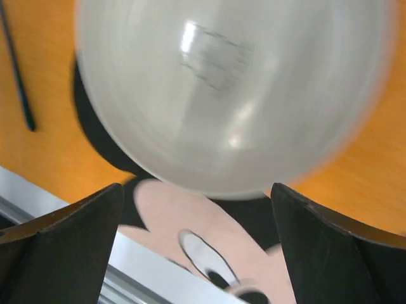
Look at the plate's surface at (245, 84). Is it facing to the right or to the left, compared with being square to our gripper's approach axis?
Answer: Left
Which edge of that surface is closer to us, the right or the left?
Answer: Right
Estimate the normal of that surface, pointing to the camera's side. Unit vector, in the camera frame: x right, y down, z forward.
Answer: [-0.34, 0.34, -0.88]
